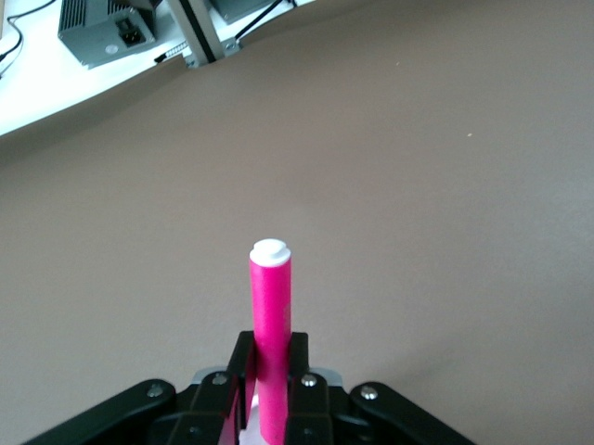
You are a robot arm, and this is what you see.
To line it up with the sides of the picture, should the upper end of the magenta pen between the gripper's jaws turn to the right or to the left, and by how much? Turn it to the right by 1 degree
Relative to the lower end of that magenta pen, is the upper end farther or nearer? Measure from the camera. Nearer
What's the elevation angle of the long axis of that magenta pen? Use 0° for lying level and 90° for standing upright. 48 degrees
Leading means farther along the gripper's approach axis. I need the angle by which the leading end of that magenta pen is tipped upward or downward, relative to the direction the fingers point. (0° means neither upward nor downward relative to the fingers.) Downward by 73 degrees
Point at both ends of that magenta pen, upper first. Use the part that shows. (269, 239) and (273, 444)
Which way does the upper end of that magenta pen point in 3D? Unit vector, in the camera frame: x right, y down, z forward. (0.01, -0.92, -0.39)
